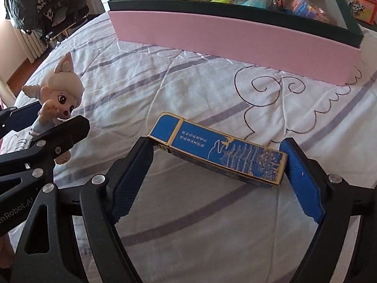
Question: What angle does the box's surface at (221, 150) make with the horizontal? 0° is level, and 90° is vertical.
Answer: 5°

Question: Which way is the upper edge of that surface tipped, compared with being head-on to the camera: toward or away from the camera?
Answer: away

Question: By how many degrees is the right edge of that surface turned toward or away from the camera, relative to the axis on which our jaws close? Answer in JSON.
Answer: {"direction": "away", "degrees": 1}

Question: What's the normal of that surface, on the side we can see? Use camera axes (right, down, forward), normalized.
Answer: [-0.09, -0.38, -0.92]

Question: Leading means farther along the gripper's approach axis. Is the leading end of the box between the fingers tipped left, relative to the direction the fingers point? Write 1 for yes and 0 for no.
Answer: 1

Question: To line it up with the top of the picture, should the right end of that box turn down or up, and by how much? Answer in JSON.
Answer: {"turn": "up", "degrees": 21}

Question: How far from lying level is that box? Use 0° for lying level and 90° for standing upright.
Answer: 5°

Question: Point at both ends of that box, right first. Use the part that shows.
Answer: (283, 174) and (152, 125)

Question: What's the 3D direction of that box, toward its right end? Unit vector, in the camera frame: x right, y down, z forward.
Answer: [0.89, 0.37, -0.25]

